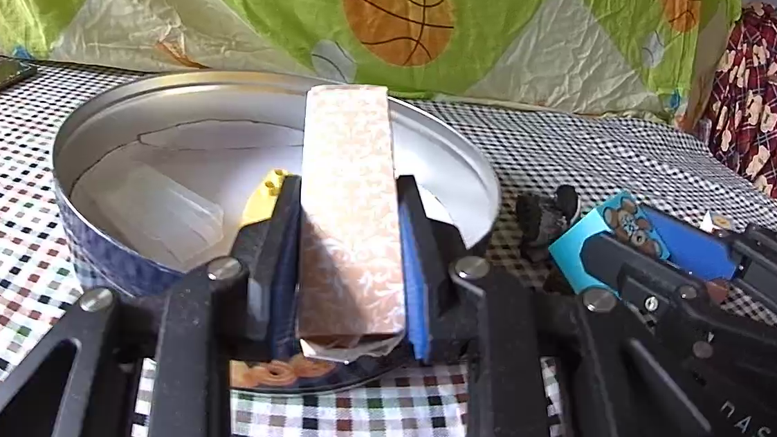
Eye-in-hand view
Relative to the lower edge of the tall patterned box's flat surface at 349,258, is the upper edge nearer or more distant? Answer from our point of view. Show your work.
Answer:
Normal (right, down, forward): [0.03, -0.35, -0.93]
Result: More distant.
